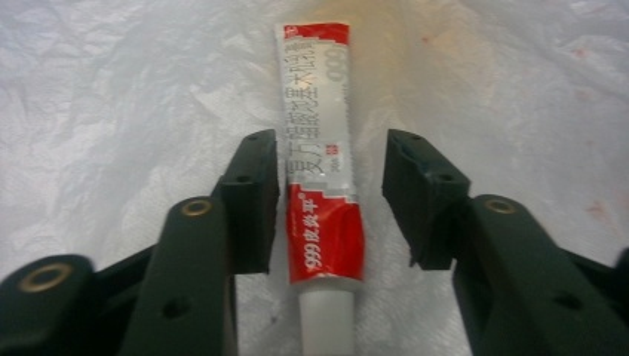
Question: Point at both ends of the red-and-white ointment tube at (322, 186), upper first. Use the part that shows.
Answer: (309, 22) and (334, 354)

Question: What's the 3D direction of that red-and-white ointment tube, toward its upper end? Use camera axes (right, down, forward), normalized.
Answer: (-0.06, -0.87, 0.49)

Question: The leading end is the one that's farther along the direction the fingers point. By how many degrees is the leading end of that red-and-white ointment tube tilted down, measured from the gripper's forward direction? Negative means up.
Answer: -43

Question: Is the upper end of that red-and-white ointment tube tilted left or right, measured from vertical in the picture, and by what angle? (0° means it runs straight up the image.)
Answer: 4 deg left.

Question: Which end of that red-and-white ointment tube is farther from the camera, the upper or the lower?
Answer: The upper end.

